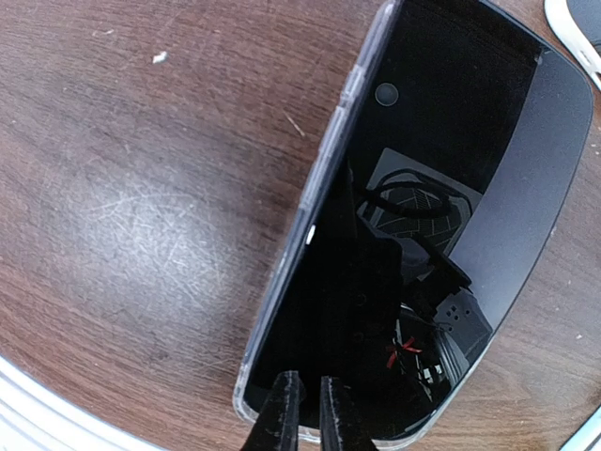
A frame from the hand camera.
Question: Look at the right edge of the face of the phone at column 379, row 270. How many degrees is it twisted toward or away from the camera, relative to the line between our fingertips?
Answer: away by 3 deg

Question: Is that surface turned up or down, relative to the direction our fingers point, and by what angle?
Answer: up by 18 deg

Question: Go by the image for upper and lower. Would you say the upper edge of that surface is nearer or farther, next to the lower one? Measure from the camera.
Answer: nearer

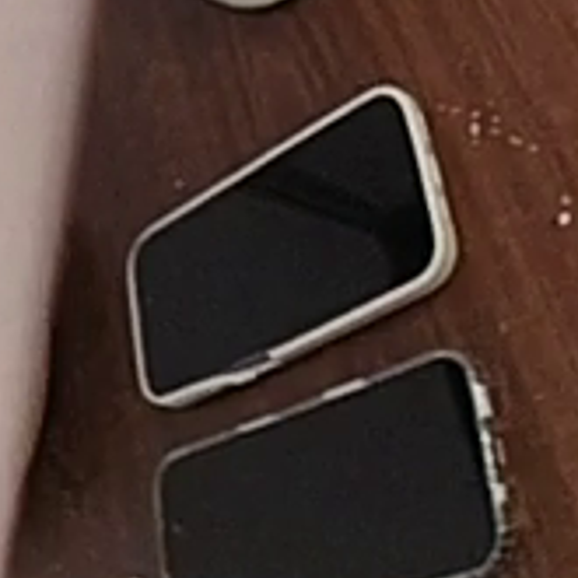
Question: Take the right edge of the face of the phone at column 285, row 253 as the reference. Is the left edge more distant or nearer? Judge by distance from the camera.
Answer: more distant

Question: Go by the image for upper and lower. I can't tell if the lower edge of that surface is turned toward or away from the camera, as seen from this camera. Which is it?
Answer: toward

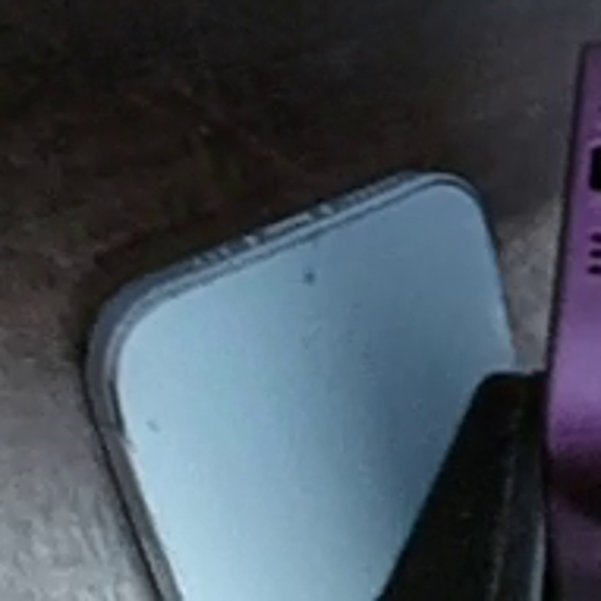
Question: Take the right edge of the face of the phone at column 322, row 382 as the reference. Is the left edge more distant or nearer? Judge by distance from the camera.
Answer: nearer

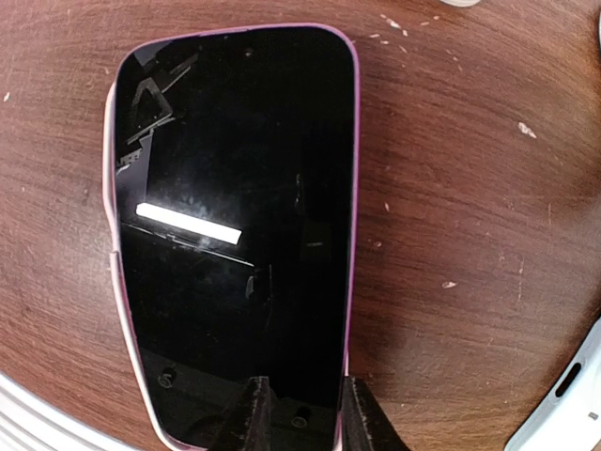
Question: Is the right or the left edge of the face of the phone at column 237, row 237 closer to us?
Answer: right

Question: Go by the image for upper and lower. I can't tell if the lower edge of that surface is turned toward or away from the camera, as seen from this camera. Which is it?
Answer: away

